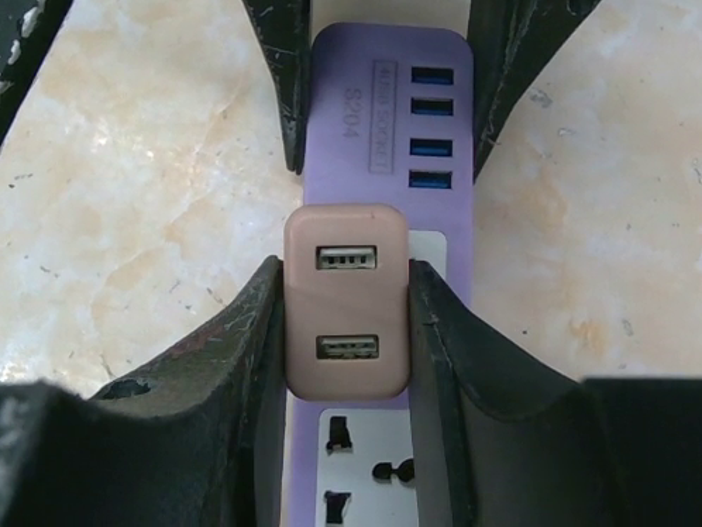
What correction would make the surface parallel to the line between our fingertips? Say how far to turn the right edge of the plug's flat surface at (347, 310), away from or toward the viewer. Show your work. Normal (right, down, forward): [0.02, 0.00, -1.00]
Line between the fingertips: [1.00, 0.01, -0.02]
Result: turn it toward the viewer by 2 degrees
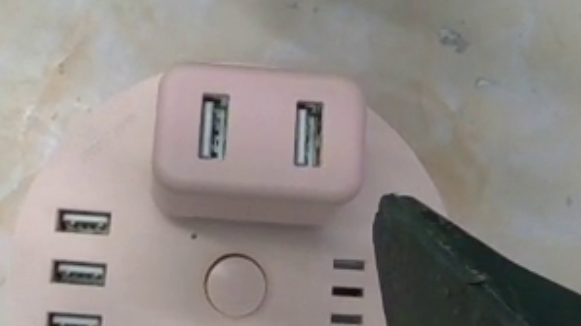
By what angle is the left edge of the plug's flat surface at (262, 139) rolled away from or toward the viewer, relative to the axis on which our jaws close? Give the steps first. Normal (right, down, forward): [0.13, -0.16, -0.98]
Line between the fingertips: [0.99, 0.00, 0.11]
Result: toward the viewer by 2 degrees
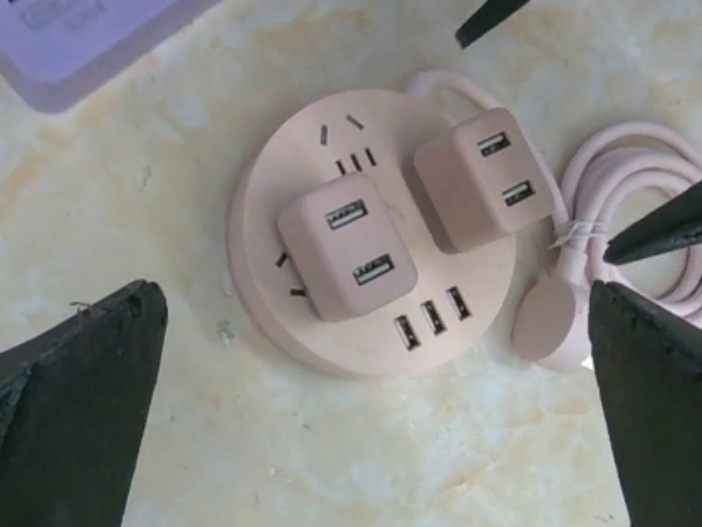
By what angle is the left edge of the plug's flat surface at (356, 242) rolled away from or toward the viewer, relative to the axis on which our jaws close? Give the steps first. Normal (right, down, forward): [0.19, -0.06, -0.98]
Line between the fingertips: [1.00, 0.00, -0.03]
Result: toward the viewer by 13 degrees
